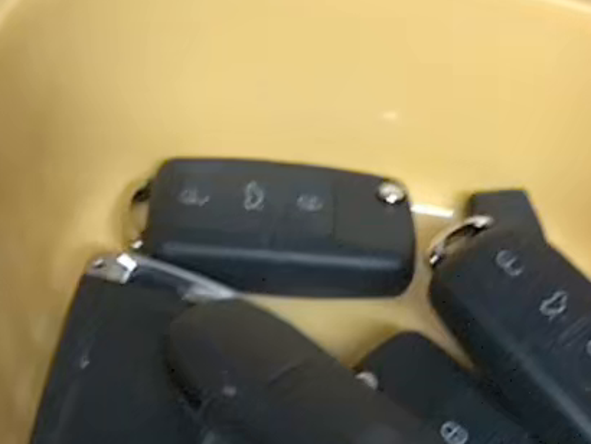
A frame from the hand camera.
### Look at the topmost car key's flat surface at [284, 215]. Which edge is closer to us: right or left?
left

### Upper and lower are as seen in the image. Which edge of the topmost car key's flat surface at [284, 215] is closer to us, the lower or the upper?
lower

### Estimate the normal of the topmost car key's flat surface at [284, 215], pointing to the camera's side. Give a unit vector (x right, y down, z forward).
[0.16, -0.69, -0.70]

